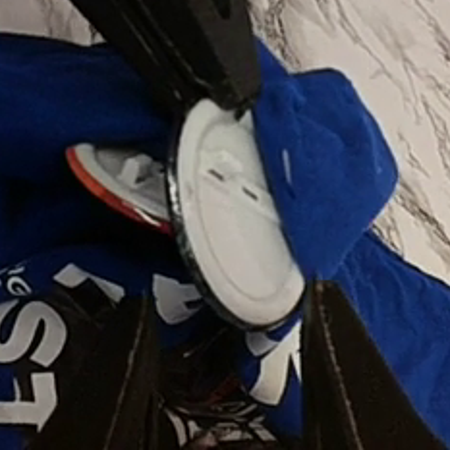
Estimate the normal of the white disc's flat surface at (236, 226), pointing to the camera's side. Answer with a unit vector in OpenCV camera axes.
(0.81, -0.19, -0.56)
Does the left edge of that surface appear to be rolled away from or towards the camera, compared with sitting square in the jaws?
towards the camera
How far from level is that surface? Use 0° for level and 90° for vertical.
20 degrees
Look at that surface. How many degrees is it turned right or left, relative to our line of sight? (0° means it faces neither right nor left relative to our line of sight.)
56 degrees right
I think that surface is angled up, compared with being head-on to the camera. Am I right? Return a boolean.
true
